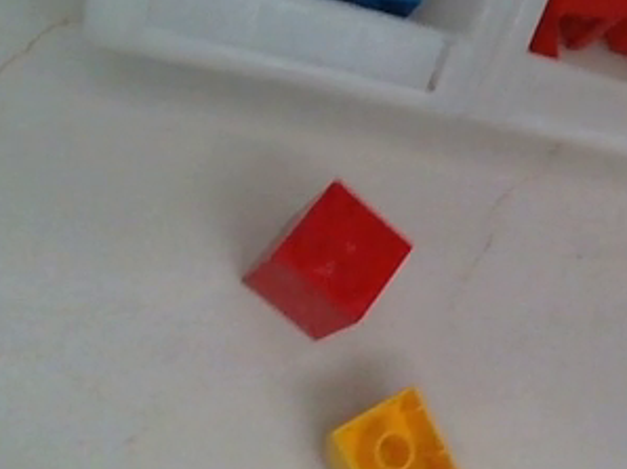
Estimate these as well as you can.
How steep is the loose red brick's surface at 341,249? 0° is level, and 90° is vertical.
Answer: 3°
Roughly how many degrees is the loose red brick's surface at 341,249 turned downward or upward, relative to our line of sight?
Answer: 12° up
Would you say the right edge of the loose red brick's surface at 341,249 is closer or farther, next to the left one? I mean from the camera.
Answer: Farther
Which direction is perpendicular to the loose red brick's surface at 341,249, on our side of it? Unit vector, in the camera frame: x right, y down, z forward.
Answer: (0.32, -0.22, -0.92)
